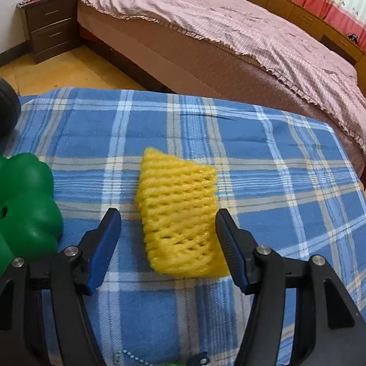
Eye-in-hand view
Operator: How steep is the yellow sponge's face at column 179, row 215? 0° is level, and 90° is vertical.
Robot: 7°.
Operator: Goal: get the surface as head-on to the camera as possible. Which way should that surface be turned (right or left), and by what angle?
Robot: Turn it 19° left.
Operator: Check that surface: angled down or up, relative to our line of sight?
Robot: Up.
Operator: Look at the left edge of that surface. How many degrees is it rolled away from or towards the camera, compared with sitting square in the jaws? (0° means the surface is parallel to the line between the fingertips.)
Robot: 15° towards.
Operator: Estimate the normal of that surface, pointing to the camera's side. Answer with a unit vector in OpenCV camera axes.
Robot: (0.32, -0.45, -0.83)
